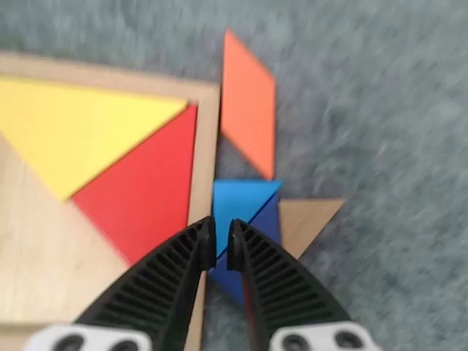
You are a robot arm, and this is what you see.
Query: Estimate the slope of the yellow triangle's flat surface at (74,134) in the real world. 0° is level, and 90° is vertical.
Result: 3 deg
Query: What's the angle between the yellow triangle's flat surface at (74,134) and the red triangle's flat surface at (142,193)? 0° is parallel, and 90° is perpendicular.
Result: 2 deg
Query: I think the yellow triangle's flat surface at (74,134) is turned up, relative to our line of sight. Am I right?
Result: yes
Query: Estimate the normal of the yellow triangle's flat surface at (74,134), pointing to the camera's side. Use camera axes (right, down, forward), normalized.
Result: x=0.14, y=-0.16, z=-0.98
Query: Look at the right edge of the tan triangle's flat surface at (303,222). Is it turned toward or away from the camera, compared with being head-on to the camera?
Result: away
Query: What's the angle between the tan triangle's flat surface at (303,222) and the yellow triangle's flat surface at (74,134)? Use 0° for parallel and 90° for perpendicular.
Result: 5 deg
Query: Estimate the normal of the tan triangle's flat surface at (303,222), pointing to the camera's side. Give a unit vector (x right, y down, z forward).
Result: x=0.19, y=-0.10, z=-0.98
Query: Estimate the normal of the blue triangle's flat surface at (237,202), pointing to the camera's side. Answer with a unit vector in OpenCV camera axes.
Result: x=0.17, y=-0.06, z=-0.98
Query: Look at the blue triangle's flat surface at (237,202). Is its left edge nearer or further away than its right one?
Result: nearer
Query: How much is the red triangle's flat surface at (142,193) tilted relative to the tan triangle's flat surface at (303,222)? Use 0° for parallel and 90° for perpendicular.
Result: 3 deg
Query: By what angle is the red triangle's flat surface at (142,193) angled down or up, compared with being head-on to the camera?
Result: 5 deg up
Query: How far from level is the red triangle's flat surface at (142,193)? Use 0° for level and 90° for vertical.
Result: 1 deg
